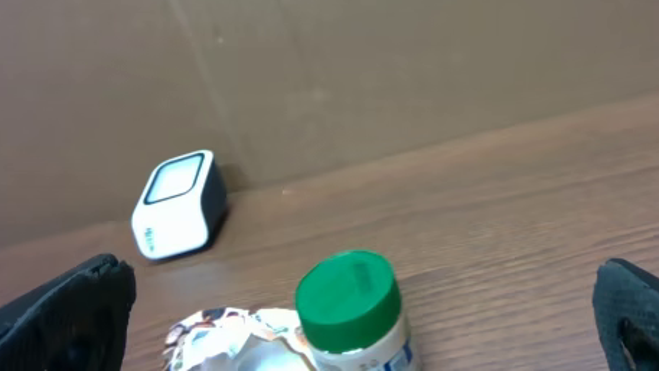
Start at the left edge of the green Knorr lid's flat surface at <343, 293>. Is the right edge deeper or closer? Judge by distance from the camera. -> Closer
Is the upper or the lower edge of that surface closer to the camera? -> Lower
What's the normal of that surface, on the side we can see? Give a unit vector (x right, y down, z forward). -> (-0.31, -0.82, -0.48)
